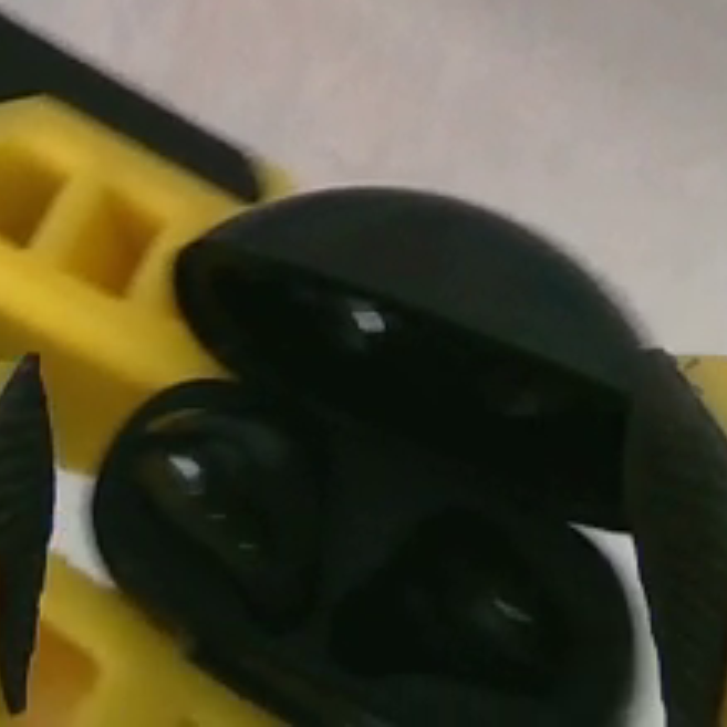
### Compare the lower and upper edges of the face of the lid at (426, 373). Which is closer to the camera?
Upper.

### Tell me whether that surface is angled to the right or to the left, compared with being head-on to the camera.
Left.

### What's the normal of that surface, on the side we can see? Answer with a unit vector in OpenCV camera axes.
x=-0.42, y=0.62, z=-0.66

